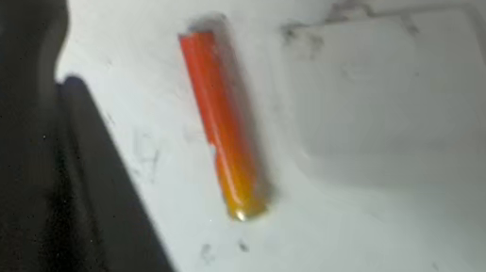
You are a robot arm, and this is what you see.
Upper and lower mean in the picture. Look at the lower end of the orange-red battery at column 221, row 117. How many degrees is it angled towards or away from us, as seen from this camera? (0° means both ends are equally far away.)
3 degrees towards us.
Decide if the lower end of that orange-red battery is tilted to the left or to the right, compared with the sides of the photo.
To the right.
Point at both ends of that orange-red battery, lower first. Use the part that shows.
column 250, row 218 and column 196, row 28
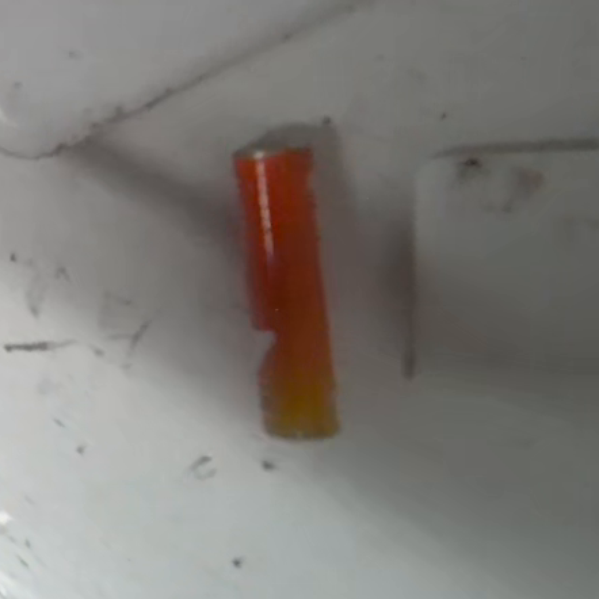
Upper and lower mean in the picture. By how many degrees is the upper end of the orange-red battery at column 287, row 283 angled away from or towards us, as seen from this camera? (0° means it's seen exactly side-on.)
9 degrees towards us.
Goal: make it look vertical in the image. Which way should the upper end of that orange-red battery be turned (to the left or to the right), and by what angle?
Turn it 6 degrees to the right.
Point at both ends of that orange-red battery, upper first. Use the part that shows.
column 270, row 132 and column 304, row 438
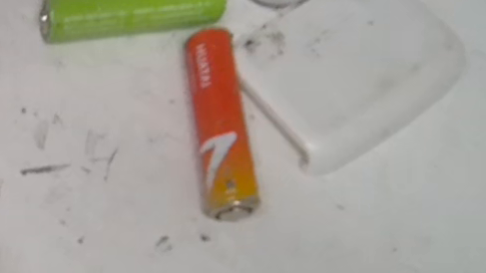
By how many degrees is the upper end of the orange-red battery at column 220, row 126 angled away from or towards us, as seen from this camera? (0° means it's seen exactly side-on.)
26 degrees away from us.
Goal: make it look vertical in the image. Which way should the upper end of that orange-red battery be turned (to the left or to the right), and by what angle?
Turn it 7 degrees to the right.
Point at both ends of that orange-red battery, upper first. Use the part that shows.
column 208, row 29 and column 232, row 220
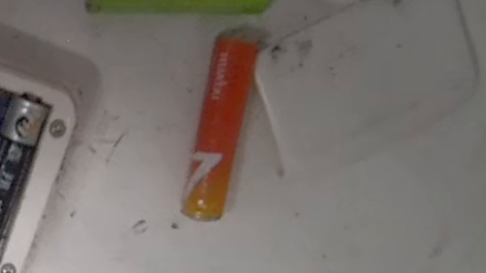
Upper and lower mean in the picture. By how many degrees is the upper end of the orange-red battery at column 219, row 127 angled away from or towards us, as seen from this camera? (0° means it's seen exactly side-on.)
1 degree away from us.
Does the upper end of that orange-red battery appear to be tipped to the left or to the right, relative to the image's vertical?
To the right.
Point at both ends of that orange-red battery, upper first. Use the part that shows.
column 242, row 27 and column 199, row 219
